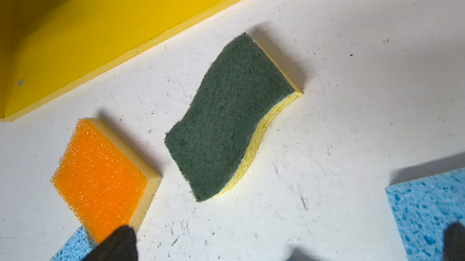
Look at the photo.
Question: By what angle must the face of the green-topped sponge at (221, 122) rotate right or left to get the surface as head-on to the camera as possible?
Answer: Turn it 37° right.

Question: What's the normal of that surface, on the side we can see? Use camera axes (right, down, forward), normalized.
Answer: (-0.57, -0.07, -0.82)

